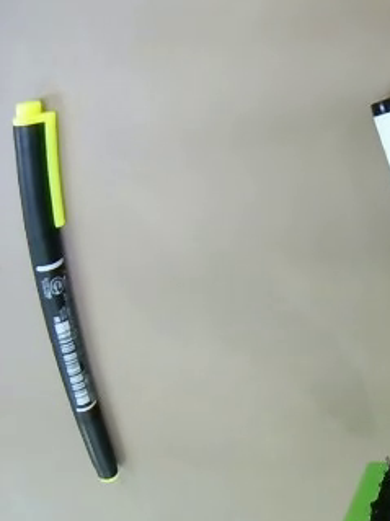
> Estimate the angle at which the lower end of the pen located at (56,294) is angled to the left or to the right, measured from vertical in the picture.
12 degrees right
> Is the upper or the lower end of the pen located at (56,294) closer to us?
upper
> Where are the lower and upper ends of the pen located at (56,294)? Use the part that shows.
(111,480) and (30,101)
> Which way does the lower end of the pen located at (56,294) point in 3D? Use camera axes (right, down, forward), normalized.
(0.10, 0.92, 0.39)
